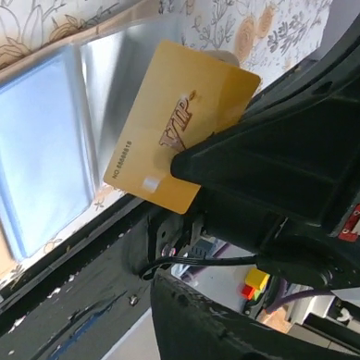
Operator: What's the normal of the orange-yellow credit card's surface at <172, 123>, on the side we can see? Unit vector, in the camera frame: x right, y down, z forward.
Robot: [-0.02, 0.38, -0.92]
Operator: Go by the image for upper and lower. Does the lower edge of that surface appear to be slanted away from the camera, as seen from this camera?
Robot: yes
